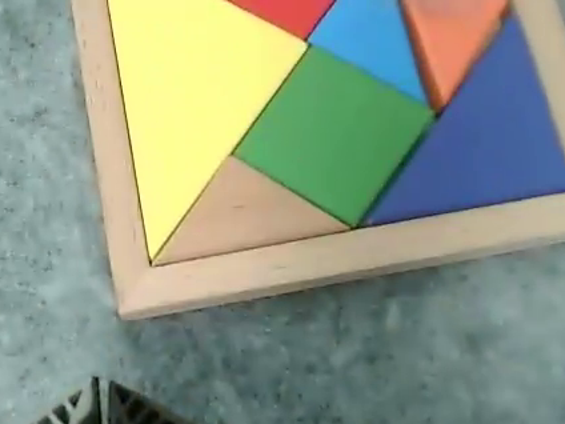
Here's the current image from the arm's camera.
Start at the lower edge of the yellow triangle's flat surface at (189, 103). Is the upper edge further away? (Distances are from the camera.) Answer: Yes.
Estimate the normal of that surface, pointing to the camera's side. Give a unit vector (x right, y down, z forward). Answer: [0.07, -0.37, -0.93]
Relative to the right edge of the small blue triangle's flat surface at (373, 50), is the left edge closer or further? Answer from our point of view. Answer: Closer.
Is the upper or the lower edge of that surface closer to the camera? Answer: The lower edge.
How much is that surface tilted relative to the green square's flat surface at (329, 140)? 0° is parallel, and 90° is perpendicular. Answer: 1 deg.
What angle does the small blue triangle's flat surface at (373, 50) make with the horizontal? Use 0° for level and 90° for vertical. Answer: 3 deg.
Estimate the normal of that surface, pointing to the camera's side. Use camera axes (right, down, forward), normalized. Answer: [0.12, -0.38, -0.92]
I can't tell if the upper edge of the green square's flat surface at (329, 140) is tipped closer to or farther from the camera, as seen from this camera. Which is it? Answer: Farther from the camera.
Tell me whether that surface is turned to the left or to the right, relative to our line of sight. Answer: To the right.
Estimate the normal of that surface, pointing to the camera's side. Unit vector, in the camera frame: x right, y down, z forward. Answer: [0.10, -0.36, -0.93]
